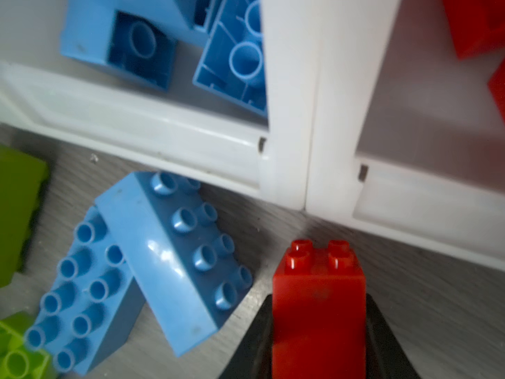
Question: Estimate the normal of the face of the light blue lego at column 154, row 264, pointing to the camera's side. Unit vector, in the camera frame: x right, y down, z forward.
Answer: x=-0.37, y=0.06, z=-0.93

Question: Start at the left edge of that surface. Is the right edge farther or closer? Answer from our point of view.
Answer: closer

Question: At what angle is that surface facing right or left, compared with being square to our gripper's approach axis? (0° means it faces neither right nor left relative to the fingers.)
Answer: 7 deg left

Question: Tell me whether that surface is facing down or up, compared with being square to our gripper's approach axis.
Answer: up

